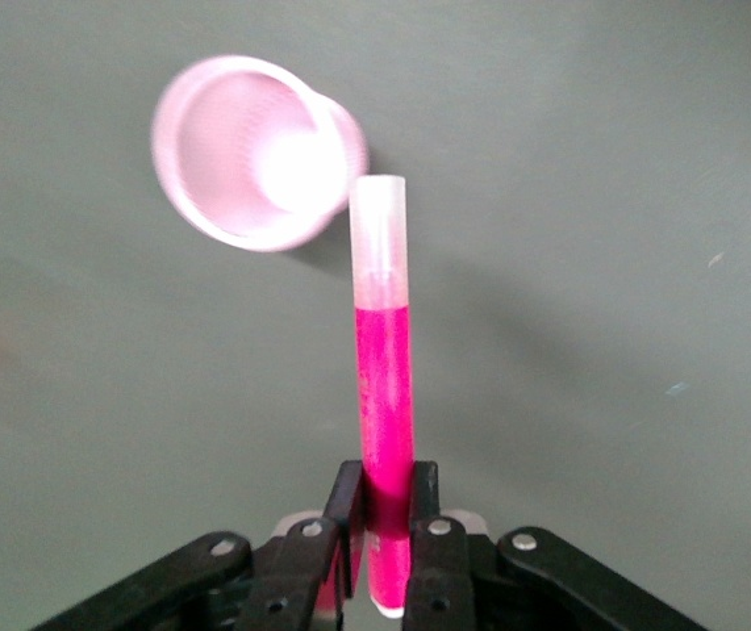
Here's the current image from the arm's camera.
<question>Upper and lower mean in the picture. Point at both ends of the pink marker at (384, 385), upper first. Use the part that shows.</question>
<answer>(374, 175) and (395, 617)</answer>
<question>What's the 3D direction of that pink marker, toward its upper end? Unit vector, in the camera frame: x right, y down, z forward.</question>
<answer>(-0.05, -1.00, -0.05)</answer>
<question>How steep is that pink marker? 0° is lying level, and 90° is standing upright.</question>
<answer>15°</answer>
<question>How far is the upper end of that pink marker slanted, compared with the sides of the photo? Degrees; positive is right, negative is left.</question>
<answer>-3</answer>
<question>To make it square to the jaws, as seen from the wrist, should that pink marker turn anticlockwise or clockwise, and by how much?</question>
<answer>Turn it 1° clockwise</answer>
